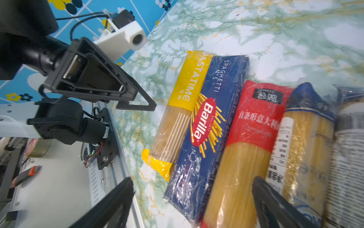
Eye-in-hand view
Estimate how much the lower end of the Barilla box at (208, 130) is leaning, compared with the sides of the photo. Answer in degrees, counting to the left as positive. 17
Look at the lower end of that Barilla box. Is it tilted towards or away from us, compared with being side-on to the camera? Towards
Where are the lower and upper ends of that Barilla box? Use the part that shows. (181, 218) and (231, 52)
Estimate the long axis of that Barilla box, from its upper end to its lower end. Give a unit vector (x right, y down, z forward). (-0.36, 0.91, -0.23)
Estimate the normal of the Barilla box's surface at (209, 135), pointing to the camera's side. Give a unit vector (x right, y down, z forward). (-0.34, -0.35, -0.87)
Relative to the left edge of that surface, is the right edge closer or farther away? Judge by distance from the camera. Closer
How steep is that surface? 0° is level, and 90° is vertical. 11°
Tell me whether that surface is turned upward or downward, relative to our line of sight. Up
